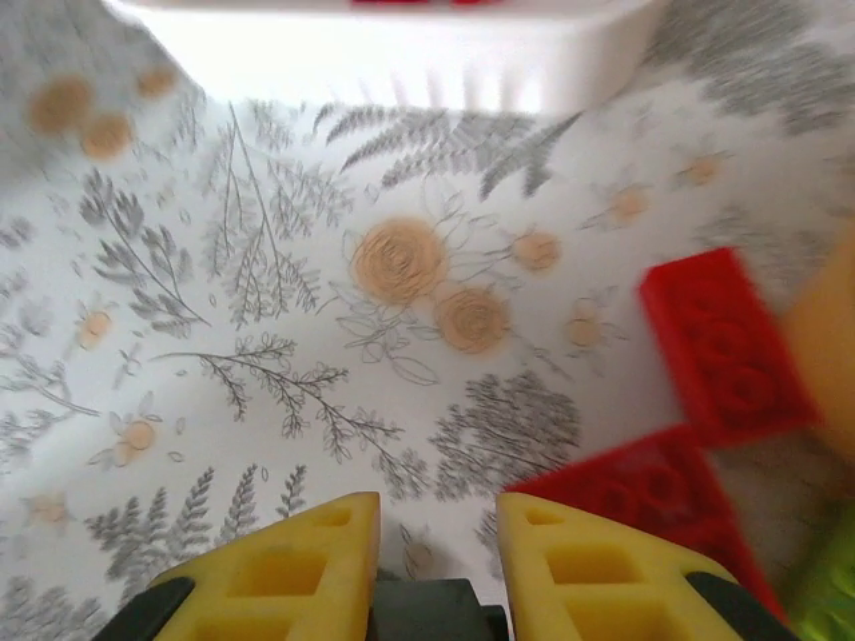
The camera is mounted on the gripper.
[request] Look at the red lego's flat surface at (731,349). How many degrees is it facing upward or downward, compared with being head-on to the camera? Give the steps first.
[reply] Normal (right, down, forward): x=-0.22, y=-0.25, z=-0.94
Result: upward by 12 deg
